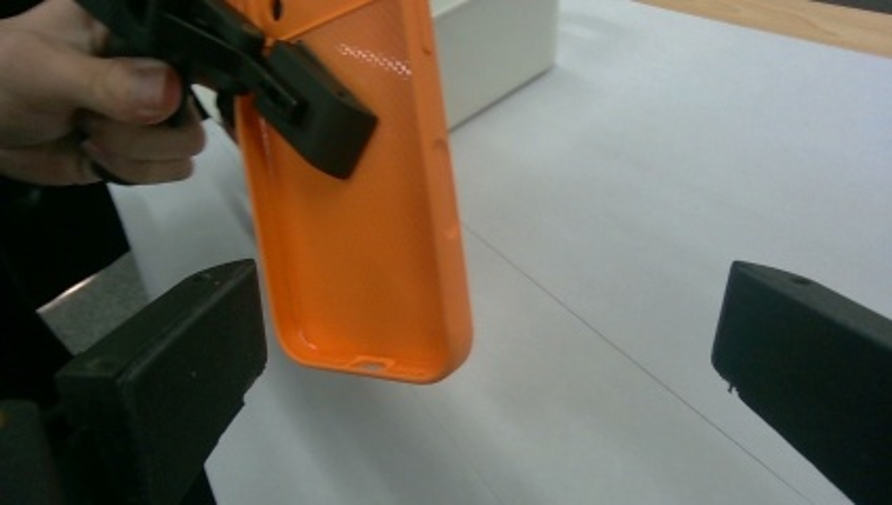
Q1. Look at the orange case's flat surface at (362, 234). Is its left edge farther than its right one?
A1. yes

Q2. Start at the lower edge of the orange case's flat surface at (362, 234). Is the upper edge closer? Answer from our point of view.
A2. yes

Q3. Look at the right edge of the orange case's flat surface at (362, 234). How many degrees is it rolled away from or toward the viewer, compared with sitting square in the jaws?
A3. toward the viewer by 28 degrees

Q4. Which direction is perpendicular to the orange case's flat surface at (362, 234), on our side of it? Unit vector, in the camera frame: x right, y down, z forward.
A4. [-0.46, 0.20, -0.86]

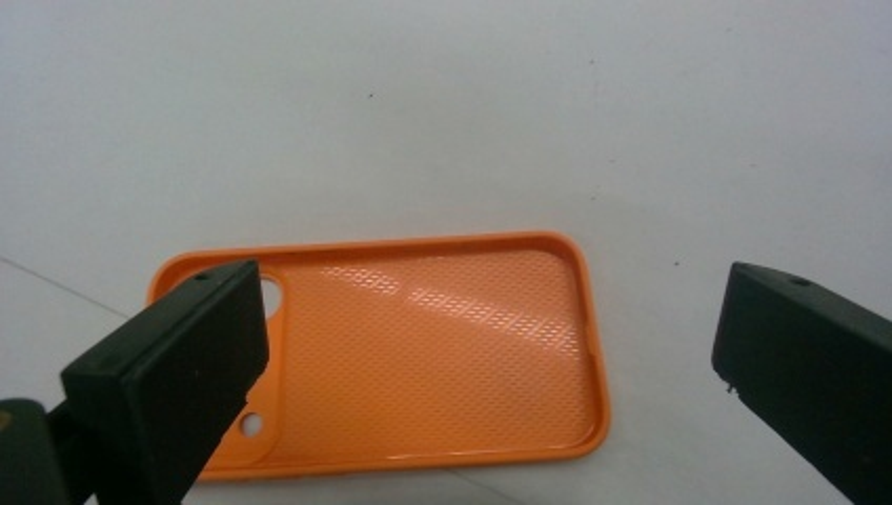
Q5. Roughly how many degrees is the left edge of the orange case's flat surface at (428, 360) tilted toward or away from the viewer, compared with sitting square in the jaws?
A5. away from the viewer by 3 degrees

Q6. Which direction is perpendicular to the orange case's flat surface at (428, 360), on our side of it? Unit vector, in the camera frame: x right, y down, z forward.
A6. [-0.04, -0.33, -0.94]

